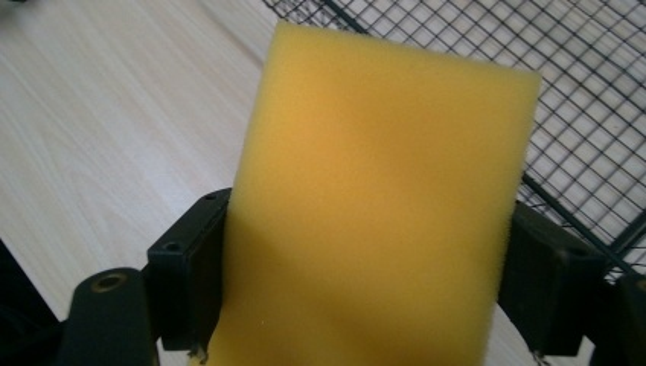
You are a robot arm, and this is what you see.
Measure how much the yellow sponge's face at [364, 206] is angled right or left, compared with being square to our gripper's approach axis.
left by 4°

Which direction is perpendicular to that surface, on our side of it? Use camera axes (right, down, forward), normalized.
[-0.06, 0.02, -1.00]

